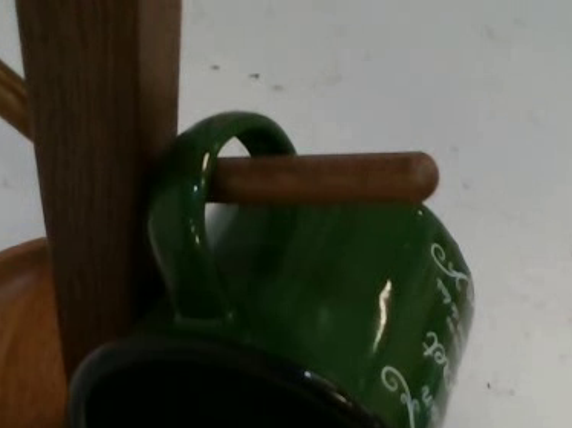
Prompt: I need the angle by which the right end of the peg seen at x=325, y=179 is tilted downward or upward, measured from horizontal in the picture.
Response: up by 2 deg

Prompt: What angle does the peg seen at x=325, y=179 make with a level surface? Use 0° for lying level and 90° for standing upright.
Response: 32 deg

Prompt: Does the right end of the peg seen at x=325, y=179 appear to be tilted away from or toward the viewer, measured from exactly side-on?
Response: toward

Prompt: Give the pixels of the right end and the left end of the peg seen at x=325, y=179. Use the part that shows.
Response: x=438, y=176 and x=212, y=182

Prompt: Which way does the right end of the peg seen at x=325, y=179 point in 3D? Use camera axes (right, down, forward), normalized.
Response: (0.83, -0.01, -0.55)

